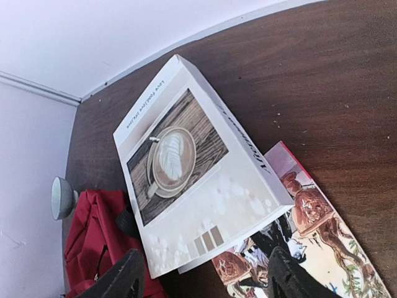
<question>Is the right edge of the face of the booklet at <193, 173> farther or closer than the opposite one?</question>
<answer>Closer.</answer>
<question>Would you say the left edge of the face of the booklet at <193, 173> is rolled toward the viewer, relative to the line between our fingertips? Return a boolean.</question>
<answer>False</answer>
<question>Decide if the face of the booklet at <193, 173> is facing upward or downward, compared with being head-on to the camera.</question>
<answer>Upward.</answer>
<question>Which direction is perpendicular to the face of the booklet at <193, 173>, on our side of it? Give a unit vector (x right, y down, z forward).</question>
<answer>x=-0.65, y=-0.21, z=-0.72</answer>
